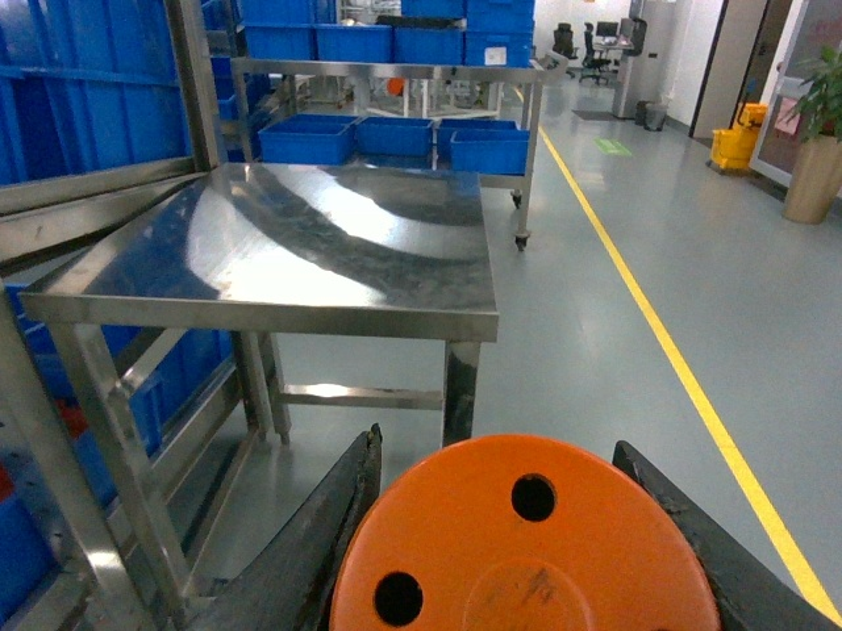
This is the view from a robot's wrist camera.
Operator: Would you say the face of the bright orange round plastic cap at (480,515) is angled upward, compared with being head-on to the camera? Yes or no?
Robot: Yes.
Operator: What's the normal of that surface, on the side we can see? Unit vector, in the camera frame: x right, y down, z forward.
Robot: x=-0.01, y=-0.50, z=-0.86
